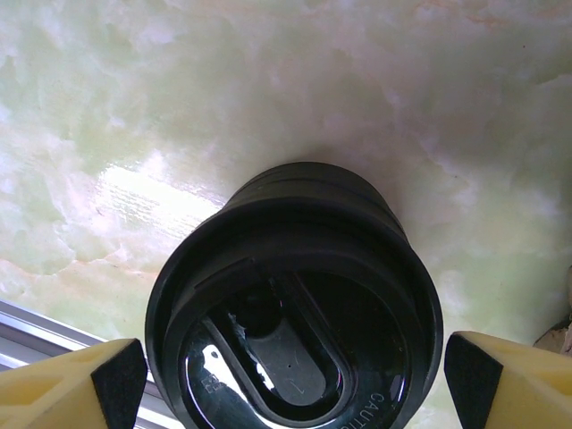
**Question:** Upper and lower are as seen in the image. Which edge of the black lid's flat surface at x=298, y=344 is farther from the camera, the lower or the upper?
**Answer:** Lower

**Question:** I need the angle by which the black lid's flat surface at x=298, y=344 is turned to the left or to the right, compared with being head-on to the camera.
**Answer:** Right by 4°

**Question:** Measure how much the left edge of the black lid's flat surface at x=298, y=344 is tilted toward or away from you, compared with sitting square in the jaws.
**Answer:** Toward by 2°

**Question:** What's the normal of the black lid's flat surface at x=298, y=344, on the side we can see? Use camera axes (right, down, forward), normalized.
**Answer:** [0.03, 0.28, -0.96]

